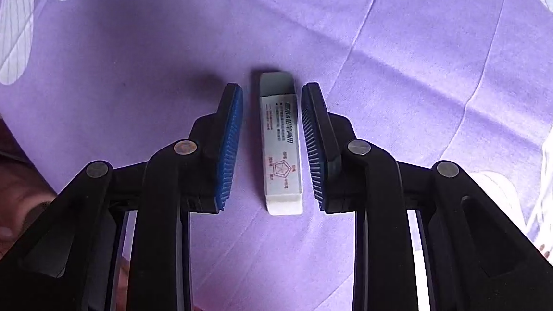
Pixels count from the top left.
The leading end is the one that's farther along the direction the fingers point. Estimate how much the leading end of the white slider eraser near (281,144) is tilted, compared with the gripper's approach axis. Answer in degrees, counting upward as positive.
53

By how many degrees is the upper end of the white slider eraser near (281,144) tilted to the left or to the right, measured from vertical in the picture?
left by 4°

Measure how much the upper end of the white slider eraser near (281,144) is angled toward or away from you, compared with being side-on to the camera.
toward by 3°

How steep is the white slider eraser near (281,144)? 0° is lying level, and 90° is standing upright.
1°

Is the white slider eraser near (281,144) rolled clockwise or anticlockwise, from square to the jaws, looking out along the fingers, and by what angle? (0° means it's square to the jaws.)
anticlockwise by 4°

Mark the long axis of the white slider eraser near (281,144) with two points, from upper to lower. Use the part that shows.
(277,72) and (286,215)

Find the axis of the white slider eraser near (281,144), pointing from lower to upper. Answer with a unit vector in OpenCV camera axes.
(-0.06, -0.99, -0.08)

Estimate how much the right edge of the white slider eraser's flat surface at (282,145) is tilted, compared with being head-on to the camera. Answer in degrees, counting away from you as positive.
-2

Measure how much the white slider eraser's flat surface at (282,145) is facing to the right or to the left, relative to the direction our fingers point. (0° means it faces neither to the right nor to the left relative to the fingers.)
left by 5°

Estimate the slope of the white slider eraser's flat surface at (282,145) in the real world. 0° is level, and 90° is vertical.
2°

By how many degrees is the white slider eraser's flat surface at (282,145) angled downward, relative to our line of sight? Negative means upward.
3

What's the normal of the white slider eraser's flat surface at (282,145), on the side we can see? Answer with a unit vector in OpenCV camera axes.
(-0.05, 0.09, -0.99)

